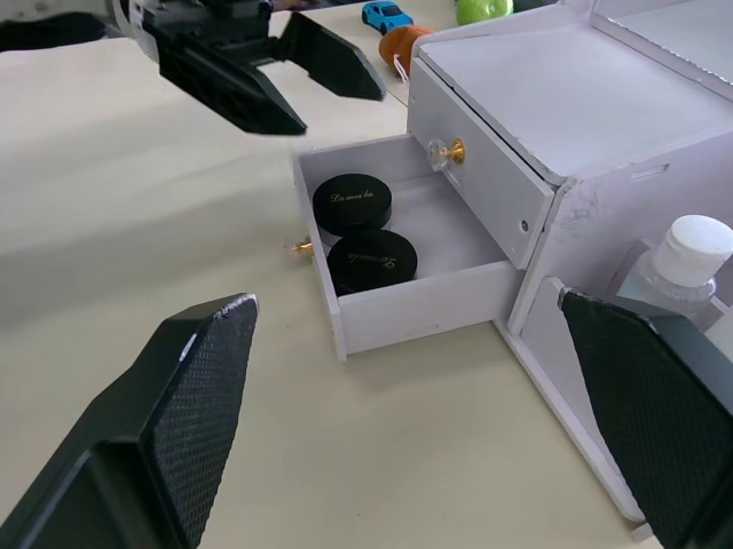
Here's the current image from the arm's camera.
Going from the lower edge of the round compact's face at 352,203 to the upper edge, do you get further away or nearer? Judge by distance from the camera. Further away.
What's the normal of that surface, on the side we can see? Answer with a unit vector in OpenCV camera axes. (0.01, -0.61, -0.79)
